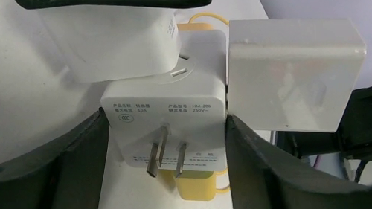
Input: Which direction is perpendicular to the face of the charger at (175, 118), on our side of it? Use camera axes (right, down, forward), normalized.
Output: [-0.09, 0.68, -0.73]
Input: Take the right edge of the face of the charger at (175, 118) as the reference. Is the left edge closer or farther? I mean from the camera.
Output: farther
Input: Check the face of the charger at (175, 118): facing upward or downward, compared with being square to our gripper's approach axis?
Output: up
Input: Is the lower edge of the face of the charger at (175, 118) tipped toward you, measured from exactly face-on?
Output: no
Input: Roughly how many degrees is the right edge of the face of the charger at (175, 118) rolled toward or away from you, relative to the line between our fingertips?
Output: 5° toward
